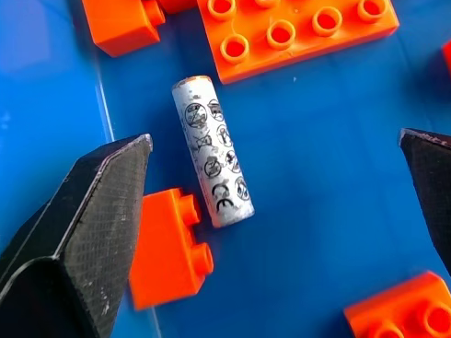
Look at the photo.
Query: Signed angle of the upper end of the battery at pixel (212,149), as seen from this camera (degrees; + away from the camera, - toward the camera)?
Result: 7
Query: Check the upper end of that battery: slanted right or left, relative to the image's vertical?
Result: Left.
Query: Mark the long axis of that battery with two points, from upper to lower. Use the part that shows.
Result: (189,77) and (235,223)
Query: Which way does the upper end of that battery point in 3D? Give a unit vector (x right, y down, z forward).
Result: [-0.31, -0.95, 0.06]
